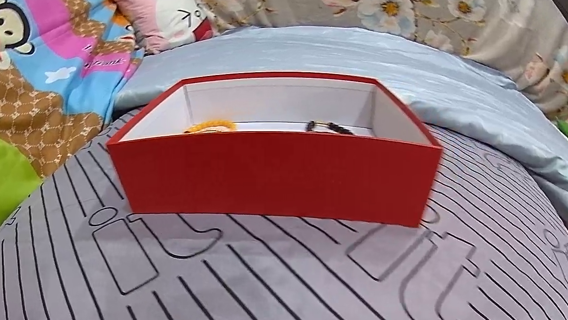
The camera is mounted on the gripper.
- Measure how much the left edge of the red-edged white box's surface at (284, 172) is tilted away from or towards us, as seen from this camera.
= 2 degrees away
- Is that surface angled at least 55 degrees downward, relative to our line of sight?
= Nope
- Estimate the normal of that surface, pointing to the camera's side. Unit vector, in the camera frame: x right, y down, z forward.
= x=-0.03, y=0.51, z=-0.86
